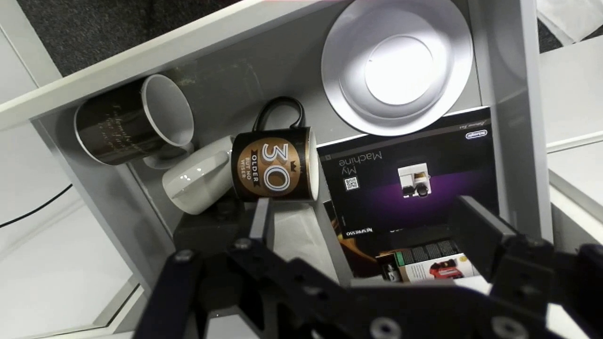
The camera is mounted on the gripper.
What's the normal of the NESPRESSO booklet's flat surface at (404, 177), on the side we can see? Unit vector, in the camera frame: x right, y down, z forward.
x=-0.14, y=0.40, z=-0.91
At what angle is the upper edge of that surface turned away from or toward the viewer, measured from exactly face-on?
25° toward.
